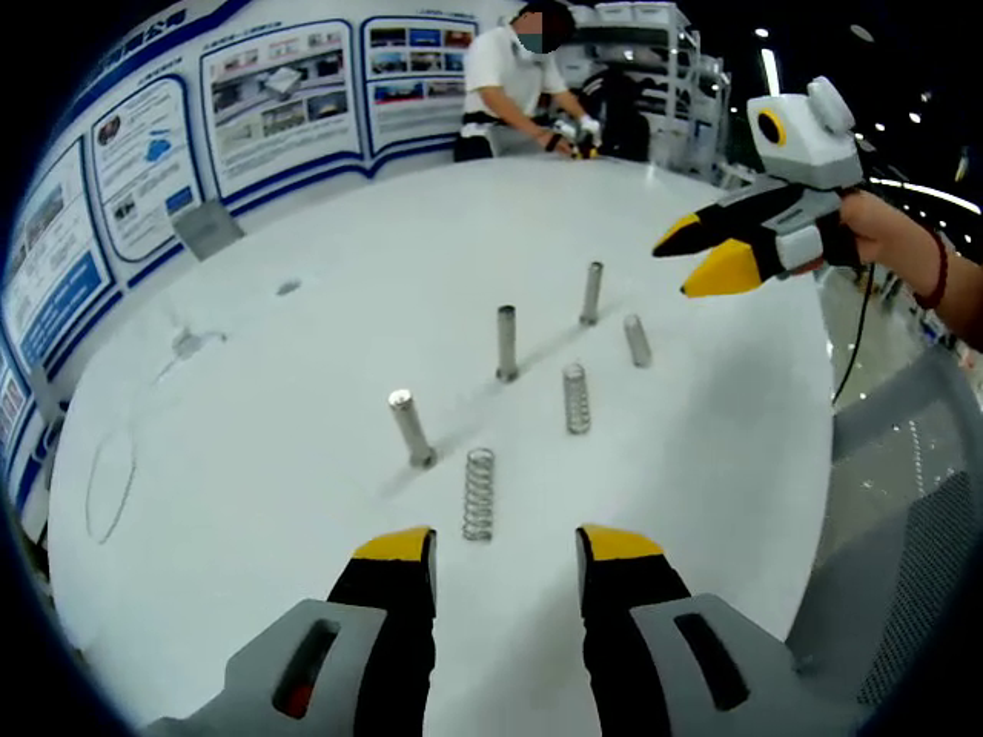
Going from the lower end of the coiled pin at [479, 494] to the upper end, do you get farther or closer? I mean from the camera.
farther
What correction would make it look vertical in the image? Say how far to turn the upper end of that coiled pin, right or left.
turn it left by 2°
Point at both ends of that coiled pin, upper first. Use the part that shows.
[481, 448] and [477, 540]
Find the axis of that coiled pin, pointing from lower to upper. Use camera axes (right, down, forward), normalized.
[0.03, -0.70, 0.72]
